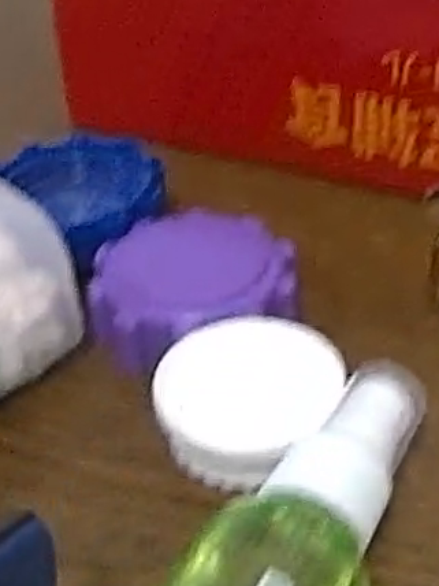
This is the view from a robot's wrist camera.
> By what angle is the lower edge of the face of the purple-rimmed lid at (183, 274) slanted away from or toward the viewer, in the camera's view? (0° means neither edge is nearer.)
53° toward.
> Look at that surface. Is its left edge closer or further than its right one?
Further.
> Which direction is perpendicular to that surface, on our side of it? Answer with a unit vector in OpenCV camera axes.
(-0.08, -0.78, -0.62)
